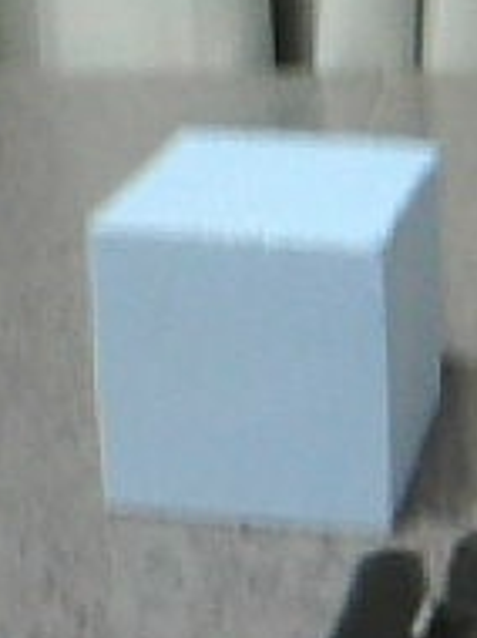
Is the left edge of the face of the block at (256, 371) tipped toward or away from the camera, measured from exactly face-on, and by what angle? Away by 17 deg.
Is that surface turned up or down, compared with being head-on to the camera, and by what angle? Down by 26 deg.
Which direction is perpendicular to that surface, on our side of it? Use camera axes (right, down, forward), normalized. [-0.28, 0.40, -0.87]
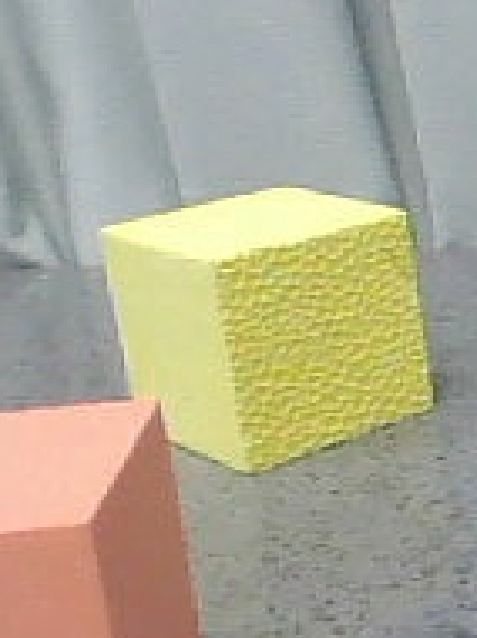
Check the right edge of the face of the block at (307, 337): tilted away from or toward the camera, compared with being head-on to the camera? Away.
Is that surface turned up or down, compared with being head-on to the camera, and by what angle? Down by 13 deg.
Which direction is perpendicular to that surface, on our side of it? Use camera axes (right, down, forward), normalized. [0.47, 0.18, -0.86]
